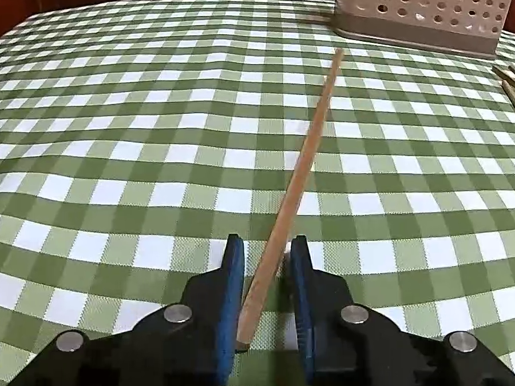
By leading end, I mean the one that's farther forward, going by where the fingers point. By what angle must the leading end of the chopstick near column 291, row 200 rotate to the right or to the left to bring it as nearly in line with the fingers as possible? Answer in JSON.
{"turn": "left", "degrees": 19}
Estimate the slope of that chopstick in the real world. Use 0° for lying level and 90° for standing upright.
0°.
